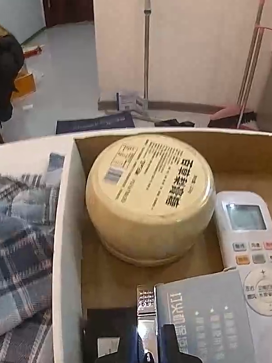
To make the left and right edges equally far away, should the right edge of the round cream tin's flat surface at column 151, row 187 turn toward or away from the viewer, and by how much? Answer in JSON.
{"turn": "toward", "degrees": 5}
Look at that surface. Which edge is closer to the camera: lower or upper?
Lower
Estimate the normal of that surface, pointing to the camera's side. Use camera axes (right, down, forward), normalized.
(0.03, -0.64, -0.77)
